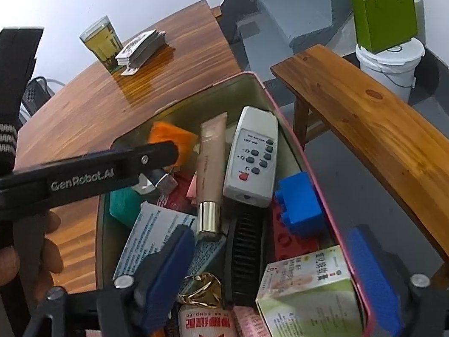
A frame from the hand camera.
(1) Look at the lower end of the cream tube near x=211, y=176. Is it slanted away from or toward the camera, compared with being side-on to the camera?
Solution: toward the camera
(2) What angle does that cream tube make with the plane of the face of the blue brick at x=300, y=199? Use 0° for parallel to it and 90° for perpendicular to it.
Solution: 2°
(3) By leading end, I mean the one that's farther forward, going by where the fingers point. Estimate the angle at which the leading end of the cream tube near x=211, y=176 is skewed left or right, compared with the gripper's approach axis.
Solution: left by 6°
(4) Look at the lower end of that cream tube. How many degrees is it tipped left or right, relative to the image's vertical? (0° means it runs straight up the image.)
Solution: left by 4°
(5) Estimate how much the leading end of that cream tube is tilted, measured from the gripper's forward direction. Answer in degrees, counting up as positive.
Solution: 36
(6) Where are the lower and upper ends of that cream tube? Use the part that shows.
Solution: x=207, y=240 and x=216, y=111
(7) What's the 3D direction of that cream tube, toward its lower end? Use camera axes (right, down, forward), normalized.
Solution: [-0.03, 0.79, -0.61]
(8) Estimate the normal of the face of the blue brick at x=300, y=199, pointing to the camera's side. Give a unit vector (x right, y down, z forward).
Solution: [-0.43, -0.53, -0.73]
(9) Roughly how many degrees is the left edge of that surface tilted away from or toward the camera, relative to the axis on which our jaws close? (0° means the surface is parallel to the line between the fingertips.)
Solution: away from the camera by 17°
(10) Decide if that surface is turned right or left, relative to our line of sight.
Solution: left
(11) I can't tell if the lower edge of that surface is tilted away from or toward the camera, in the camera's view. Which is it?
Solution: toward the camera
